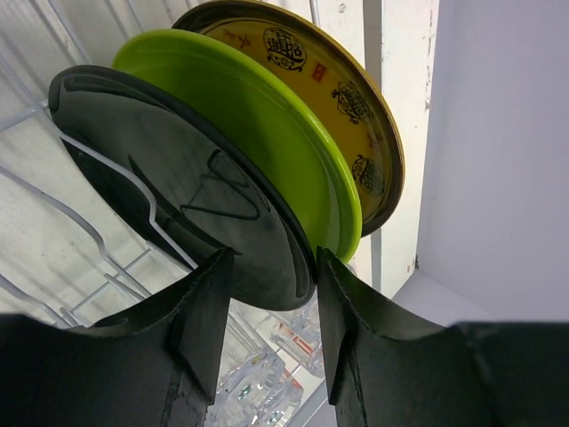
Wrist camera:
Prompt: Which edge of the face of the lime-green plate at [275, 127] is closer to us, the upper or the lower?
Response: Upper.

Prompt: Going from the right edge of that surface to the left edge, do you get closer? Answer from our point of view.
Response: No.

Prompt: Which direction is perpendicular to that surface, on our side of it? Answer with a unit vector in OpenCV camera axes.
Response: (-0.46, 0.55, -0.69)

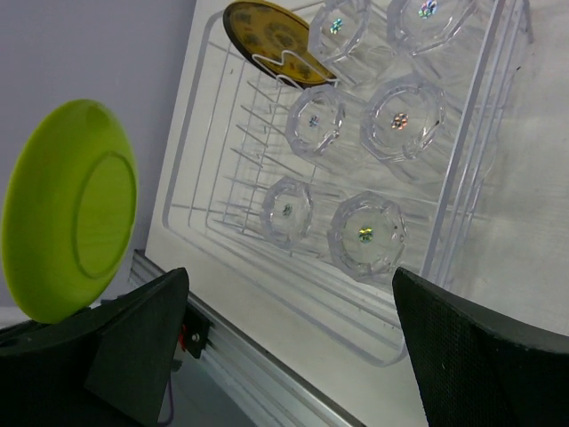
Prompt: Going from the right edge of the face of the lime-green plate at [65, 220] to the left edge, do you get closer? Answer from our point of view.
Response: Yes.

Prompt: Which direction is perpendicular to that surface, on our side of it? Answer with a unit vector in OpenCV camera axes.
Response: (0.98, 0.17, -0.09)

